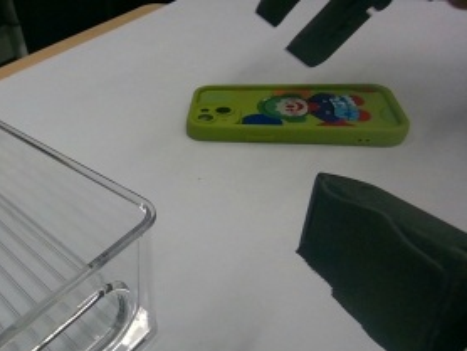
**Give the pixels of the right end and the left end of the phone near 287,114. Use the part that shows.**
411,115 and 187,113

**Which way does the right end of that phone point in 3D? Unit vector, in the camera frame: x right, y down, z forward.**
(1.00, 0.07, 0.02)

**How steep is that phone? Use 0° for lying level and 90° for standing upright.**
0°

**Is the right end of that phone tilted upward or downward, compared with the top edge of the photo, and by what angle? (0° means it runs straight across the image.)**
1° down

